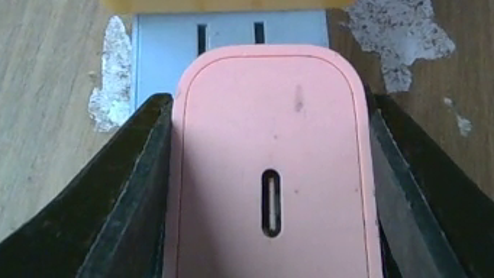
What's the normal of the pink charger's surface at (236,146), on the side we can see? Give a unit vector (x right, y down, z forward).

(-0.03, -0.11, -0.99)

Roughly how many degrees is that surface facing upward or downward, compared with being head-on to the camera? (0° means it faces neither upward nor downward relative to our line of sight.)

up by 5 degrees

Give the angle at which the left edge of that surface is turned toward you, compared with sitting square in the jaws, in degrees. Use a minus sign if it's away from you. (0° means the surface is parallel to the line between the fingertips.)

1

